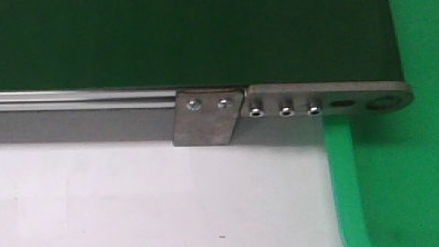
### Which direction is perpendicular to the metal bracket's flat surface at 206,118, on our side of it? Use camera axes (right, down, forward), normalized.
x=0.06, y=0.90, z=-0.43

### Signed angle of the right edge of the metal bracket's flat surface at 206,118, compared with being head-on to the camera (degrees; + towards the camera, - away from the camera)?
-6

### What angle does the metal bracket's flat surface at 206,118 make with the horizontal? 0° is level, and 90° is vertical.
87 deg

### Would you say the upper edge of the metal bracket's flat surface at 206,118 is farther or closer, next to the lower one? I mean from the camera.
closer

